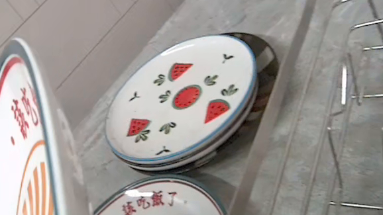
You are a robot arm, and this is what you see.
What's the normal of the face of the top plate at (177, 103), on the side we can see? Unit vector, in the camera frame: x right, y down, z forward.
x=-0.43, y=-0.69, z=-0.58

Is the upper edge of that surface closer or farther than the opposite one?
Farther.

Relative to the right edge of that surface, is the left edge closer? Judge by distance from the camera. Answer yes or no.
No.

